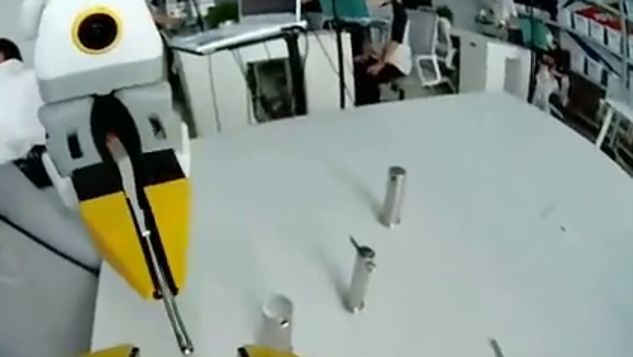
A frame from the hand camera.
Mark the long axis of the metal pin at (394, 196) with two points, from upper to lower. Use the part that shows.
(398, 166) and (388, 227)
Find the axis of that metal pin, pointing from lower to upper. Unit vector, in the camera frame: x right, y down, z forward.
(0.00, -0.86, -0.51)
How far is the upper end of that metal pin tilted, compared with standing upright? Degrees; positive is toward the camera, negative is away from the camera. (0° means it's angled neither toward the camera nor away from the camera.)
1
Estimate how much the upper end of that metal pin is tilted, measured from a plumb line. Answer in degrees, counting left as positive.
0
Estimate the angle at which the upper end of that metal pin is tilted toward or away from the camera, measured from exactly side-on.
Toward by 33 deg
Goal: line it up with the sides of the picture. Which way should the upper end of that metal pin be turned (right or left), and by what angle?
Turn it left by 9 deg
